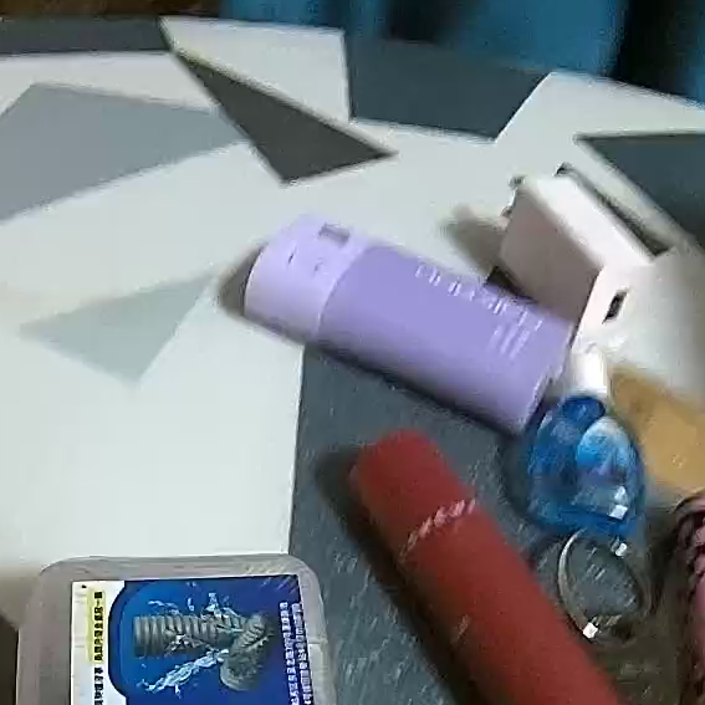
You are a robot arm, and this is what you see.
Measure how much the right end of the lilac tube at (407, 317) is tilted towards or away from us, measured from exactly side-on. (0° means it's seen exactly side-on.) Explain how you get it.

Ends: right (555, 382); left (257, 257)
Axis, left to right (right, down, forward): (0.89, 0.37, -0.26)
Result: towards us by 13°

